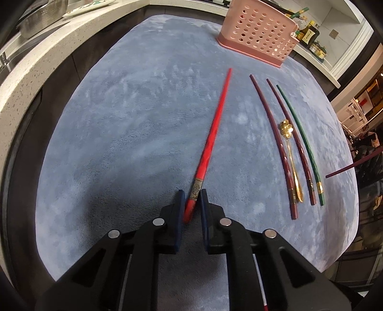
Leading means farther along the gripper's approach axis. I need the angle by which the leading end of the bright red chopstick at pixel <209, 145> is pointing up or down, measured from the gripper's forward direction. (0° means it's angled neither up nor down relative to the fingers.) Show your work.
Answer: Ends: upper <230, 68>; lower <184, 223>
Axis, lower to upper (right, down, forward): [0.30, -0.85, 0.43]
Fingers: [-0.01, -0.27, 0.96]
Result: Up by 48°
